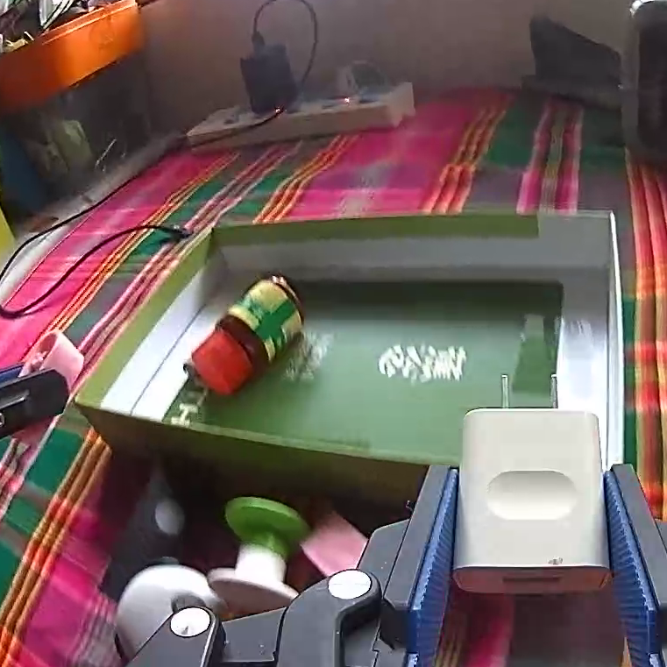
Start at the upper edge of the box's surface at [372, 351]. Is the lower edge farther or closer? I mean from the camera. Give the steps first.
Normal (right, down, forward): x=-0.29, y=-0.72, z=-0.63
Result: closer

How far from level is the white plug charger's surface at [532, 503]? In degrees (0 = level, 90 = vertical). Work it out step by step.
Normal (right, down, forward): x=-0.28, y=-0.65, z=-0.71
Up: x=-0.27, y=-0.74, z=-0.62
Result: 7 degrees

